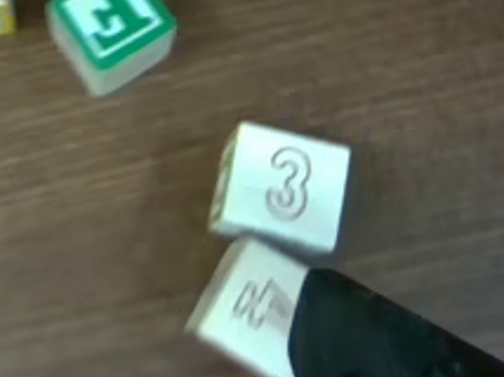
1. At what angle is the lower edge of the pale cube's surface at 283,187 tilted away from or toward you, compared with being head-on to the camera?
7 degrees toward me
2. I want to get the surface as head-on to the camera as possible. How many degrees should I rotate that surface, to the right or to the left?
turn it 14 degrees to the left
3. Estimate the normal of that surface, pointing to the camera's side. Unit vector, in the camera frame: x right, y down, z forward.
(0.20, -0.11, -0.97)
